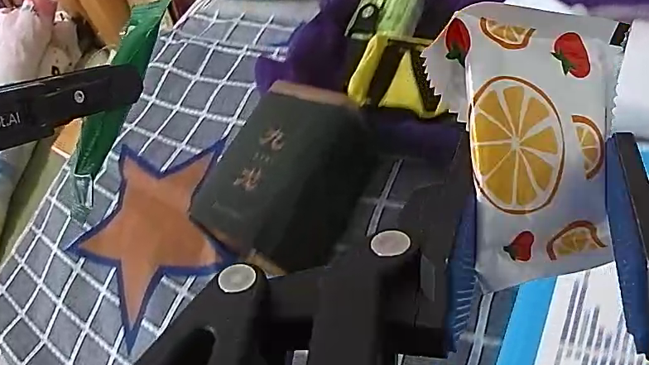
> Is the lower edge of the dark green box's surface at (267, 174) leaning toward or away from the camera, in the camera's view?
Toward.
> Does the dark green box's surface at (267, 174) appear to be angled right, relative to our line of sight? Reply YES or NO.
NO
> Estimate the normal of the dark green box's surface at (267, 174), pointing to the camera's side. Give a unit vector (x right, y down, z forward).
[-0.39, -0.52, -0.76]
